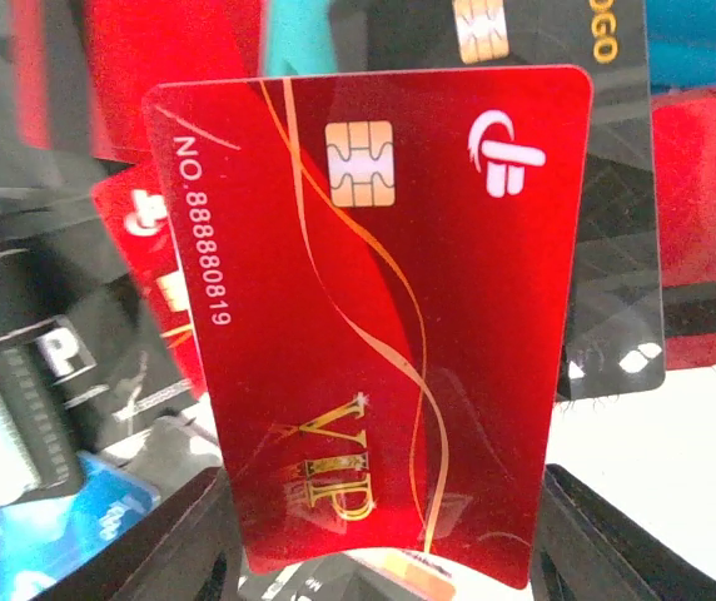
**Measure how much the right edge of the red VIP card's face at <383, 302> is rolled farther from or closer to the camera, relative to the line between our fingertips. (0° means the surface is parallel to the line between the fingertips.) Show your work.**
Normal (right, down, forward): (-0.10, 0.42, -0.90)
Line between the fingertips: (1.00, -0.01, -0.07)
Result: 2° closer.

